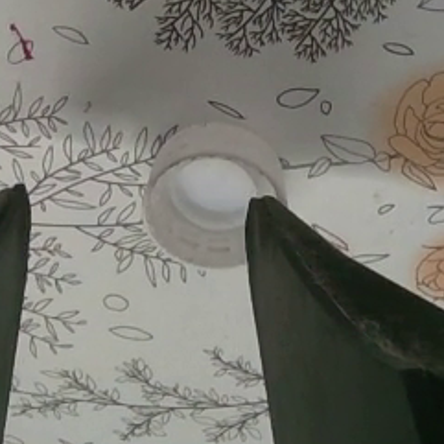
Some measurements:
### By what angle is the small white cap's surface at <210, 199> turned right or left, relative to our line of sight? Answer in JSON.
{"direction": "left", "degrees": 4}

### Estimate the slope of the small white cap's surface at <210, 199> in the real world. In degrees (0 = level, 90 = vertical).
2°

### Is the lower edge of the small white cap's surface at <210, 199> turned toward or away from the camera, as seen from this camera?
away

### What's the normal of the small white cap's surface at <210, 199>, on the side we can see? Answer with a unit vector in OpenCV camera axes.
(-0.04, 0.64, -0.76)

